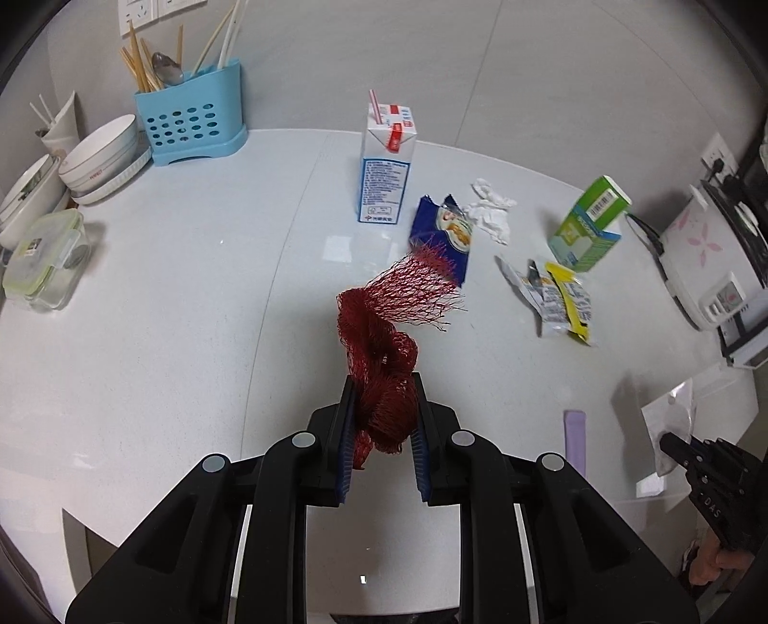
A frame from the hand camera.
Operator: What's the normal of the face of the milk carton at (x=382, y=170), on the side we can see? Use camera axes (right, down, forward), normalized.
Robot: x=0.04, y=0.87, z=-0.50
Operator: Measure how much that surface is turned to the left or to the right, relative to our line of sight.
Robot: right by 3°
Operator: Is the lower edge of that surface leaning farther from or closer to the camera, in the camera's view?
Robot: farther
